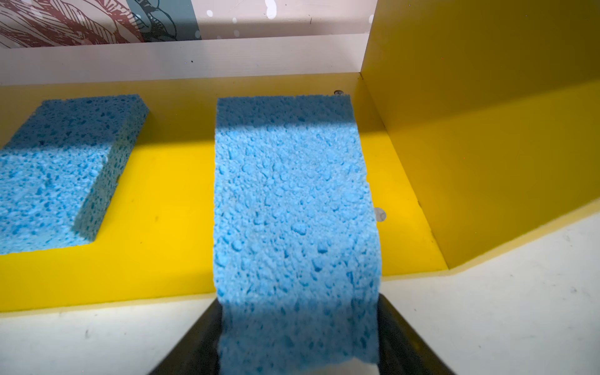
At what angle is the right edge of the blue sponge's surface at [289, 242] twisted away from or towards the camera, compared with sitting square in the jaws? 2 deg away from the camera
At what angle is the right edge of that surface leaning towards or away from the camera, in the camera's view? 0 deg
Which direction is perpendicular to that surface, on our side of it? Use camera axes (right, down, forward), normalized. [0.06, -0.32, -0.95]
